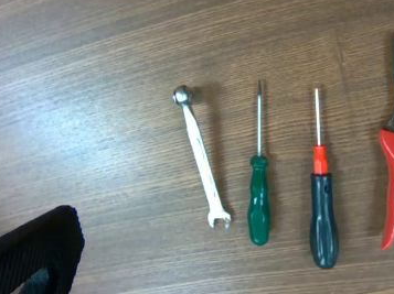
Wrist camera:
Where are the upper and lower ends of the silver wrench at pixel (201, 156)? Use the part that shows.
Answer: (180, 85) and (222, 231)
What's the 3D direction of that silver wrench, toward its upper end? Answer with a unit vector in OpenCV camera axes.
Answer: x=-0.27, y=-0.92, z=-0.28
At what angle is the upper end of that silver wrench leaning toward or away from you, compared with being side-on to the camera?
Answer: 19 degrees toward me
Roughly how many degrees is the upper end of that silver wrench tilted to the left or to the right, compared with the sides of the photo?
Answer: 16 degrees to the left
